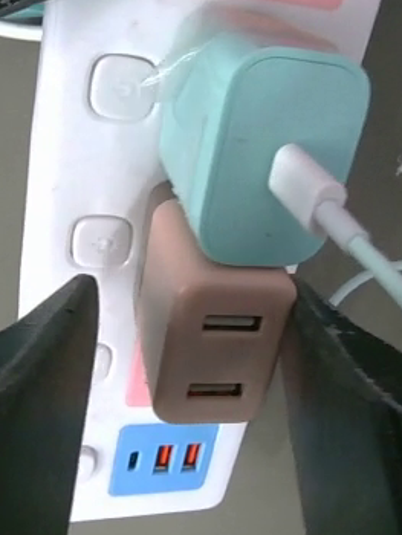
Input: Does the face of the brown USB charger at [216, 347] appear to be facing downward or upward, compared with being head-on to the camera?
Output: Down.
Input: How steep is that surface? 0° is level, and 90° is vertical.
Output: 43°.
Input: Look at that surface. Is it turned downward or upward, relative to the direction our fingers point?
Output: Up.
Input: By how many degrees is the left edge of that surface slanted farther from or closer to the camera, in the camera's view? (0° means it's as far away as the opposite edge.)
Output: 13° closer.
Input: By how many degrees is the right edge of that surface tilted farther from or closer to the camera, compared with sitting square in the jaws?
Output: 8° farther.
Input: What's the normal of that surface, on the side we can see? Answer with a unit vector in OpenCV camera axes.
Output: x=0.15, y=0.51, z=-0.85
